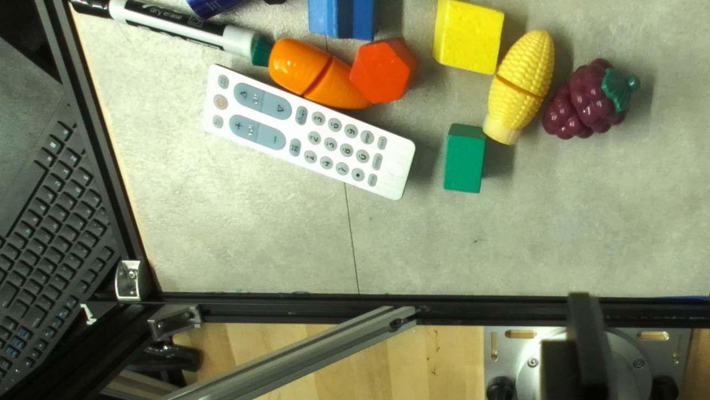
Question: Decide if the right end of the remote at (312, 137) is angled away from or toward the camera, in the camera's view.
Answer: toward

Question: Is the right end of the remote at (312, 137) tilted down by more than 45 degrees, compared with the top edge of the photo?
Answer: no

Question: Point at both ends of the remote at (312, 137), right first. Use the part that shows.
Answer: (408, 176) and (201, 93)

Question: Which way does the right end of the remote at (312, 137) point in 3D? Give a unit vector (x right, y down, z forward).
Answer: x=0.92, y=0.35, z=-0.16

